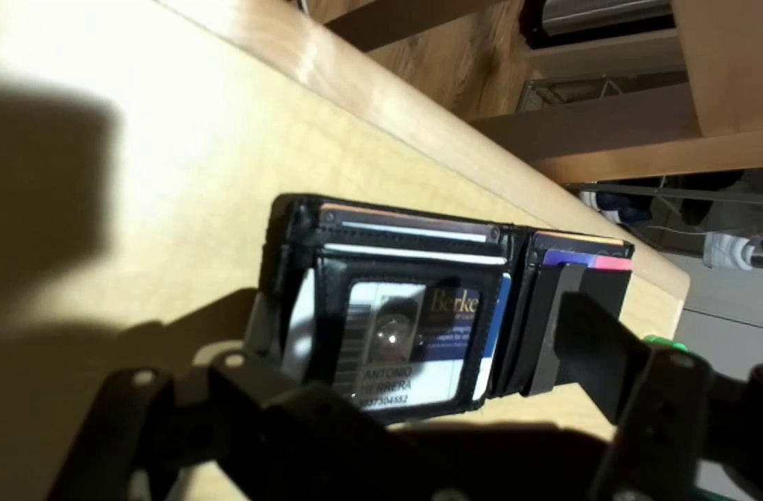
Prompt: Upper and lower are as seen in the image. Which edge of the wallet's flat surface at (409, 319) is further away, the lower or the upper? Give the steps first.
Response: Normal (right, down, forward): [0.62, 0.19, -0.76]
Result: lower

